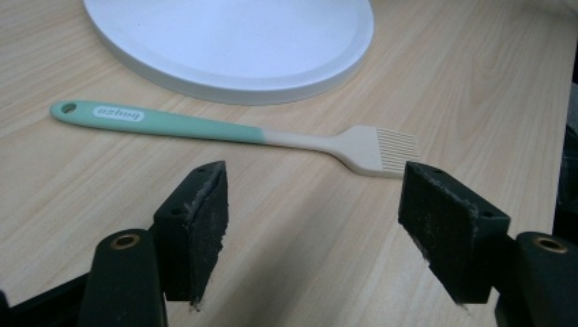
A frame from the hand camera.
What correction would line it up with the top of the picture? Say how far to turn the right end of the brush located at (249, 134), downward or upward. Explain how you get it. Ends: right (417, 157); left (51, 108)
Result: Turn it 8 degrees up.
